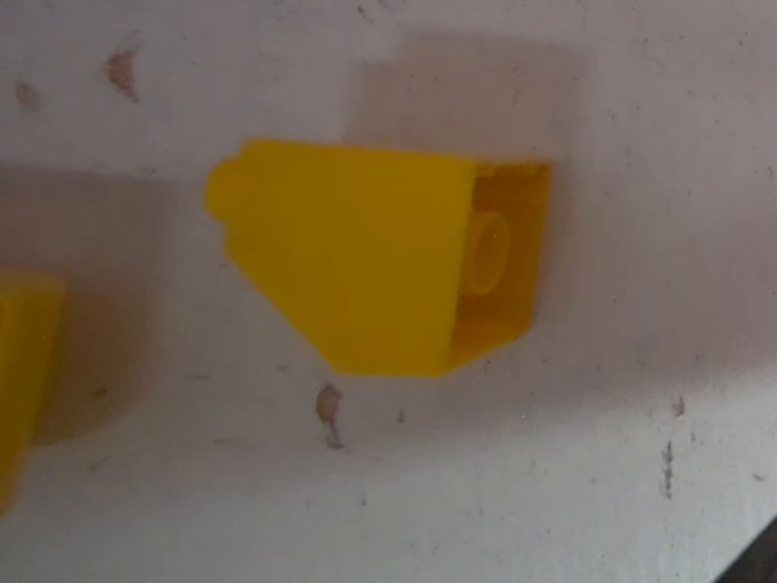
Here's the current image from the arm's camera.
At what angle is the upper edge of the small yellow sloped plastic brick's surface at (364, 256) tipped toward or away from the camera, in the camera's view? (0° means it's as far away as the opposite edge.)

6 deg toward

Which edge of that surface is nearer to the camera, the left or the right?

right

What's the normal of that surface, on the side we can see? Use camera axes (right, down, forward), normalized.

[-0.43, 0.12, -0.90]

